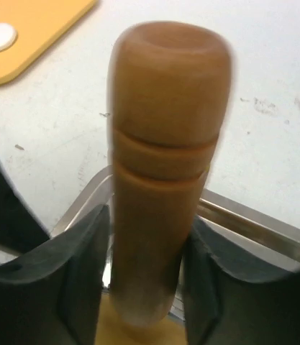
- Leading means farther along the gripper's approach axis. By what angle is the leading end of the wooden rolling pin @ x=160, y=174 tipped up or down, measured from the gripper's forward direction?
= Up by 75°.
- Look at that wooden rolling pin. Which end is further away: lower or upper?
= Lower.
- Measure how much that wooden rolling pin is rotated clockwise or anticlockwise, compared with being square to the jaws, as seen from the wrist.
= Clockwise by 4°.
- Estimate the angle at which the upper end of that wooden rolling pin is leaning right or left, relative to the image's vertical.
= Right by 7°.
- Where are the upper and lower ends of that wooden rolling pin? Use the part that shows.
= x=179, y=22 and x=141, y=326
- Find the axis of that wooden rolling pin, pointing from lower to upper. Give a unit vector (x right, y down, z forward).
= (0.08, -0.81, -0.58)
